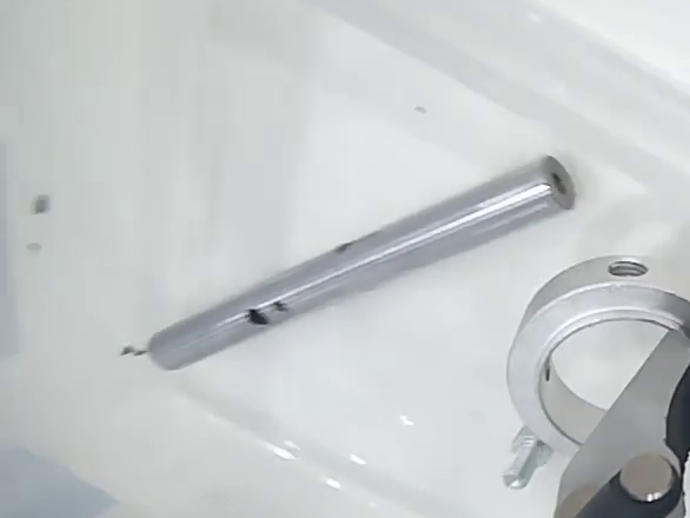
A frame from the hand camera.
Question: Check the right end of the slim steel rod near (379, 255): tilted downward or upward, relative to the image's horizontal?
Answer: Upward

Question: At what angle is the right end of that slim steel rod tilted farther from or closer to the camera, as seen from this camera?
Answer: Closer to the camera by 46°

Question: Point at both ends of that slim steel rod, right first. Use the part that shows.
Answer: (569, 173) and (136, 368)

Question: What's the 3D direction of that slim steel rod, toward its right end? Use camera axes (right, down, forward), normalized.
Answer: [0.64, -0.34, -0.68]

